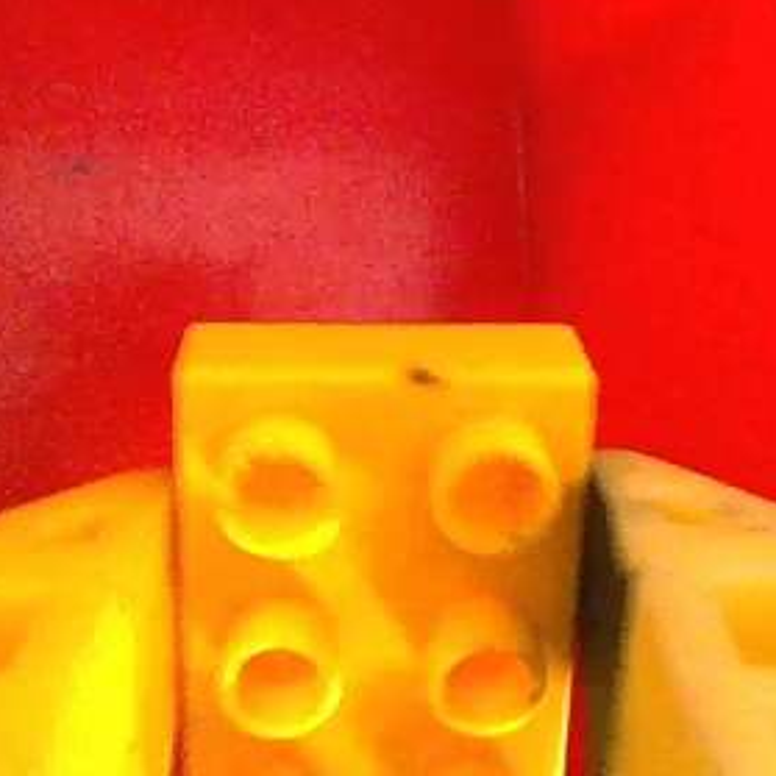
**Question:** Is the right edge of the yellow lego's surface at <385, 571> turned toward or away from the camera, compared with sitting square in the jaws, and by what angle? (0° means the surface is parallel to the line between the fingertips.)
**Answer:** Away by 3 degrees.

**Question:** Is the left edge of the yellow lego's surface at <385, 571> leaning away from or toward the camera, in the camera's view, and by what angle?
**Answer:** Toward by 3 degrees.

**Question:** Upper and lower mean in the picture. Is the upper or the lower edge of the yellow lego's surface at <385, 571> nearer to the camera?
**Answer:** Upper.

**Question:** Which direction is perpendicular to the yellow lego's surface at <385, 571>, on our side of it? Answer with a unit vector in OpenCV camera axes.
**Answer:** x=0.04, y=0.39, z=-0.92

